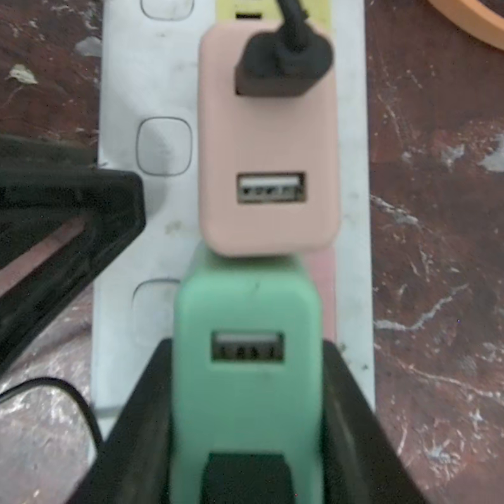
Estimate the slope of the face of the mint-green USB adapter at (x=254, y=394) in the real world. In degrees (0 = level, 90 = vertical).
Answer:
3°
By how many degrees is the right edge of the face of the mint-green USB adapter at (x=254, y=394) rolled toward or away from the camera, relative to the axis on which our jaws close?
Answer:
away from the camera by 2°
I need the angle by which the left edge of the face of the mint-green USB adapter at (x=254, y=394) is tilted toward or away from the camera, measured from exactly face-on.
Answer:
toward the camera by 3°
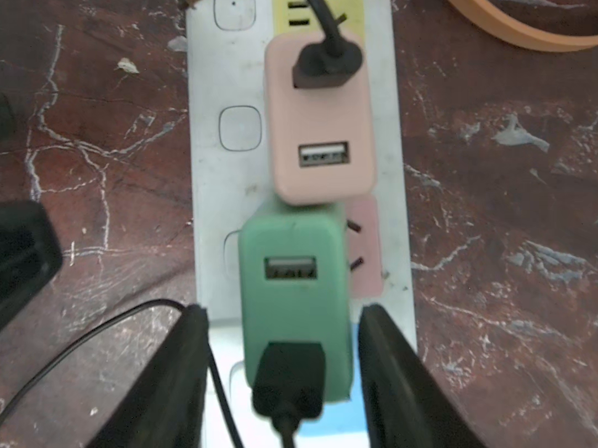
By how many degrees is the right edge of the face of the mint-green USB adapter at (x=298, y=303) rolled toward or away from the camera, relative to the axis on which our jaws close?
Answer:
toward the camera by 5°
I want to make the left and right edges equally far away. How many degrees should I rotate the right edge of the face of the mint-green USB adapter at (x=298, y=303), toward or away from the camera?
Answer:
turn it away from the camera by 3°
